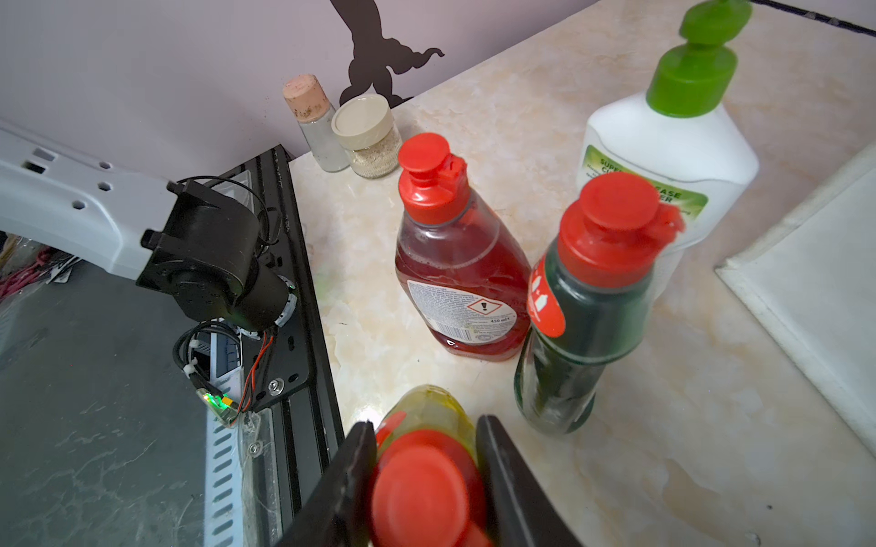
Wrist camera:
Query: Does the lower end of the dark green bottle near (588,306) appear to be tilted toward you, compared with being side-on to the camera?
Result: no
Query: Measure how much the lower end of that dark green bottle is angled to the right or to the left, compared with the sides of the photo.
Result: left by 23°
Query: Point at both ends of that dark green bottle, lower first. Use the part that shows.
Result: (537,429) and (642,176)
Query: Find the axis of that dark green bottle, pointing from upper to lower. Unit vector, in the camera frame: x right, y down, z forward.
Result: (0.00, 0.75, 0.66)
